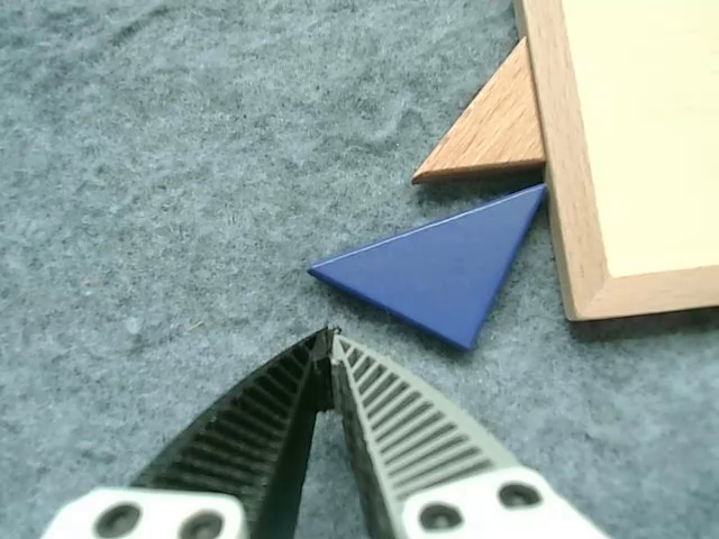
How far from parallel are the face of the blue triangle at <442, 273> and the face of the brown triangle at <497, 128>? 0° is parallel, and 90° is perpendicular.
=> 3 degrees
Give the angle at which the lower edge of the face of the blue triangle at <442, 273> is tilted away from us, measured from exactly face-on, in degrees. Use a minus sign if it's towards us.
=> -8
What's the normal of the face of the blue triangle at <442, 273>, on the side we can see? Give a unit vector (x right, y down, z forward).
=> [-0.10, -0.14, -0.98]
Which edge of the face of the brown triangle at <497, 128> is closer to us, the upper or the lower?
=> lower
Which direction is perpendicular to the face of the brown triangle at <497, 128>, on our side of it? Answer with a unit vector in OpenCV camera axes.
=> [-0.05, -0.11, -0.99]
